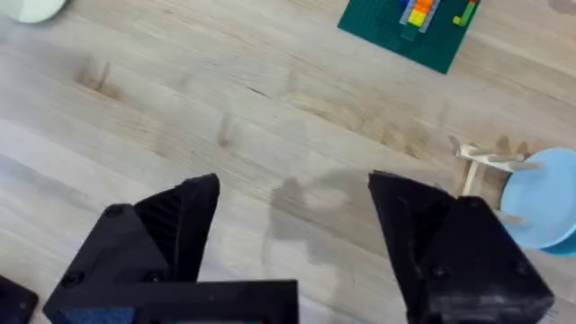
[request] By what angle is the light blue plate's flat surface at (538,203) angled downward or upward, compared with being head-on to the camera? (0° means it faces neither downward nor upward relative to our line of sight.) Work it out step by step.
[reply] Normal (right, down, forward): x=-0.90, y=-0.33, z=-0.29
Result: 18° up.
